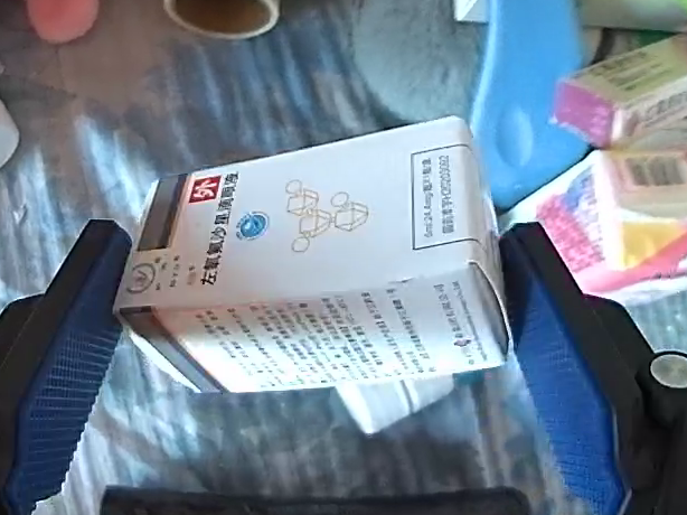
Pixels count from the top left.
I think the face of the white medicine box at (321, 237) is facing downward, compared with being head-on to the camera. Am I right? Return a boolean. false
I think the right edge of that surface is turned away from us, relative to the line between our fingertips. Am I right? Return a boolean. false
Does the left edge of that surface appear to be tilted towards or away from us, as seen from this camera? away
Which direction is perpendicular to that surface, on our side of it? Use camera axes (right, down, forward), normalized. [-0.32, -0.55, -0.77]
